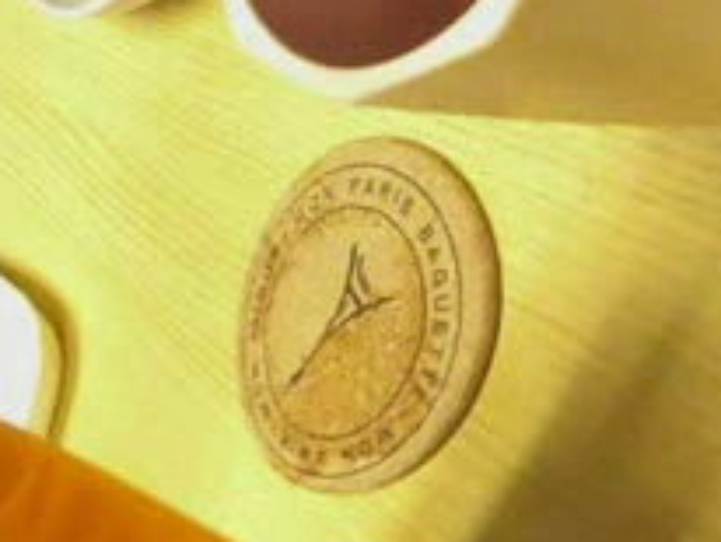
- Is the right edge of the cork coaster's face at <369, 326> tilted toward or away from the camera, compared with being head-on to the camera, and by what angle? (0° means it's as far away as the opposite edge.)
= 45 deg toward
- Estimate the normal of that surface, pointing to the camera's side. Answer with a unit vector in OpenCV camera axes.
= [-0.72, -0.01, -0.70]
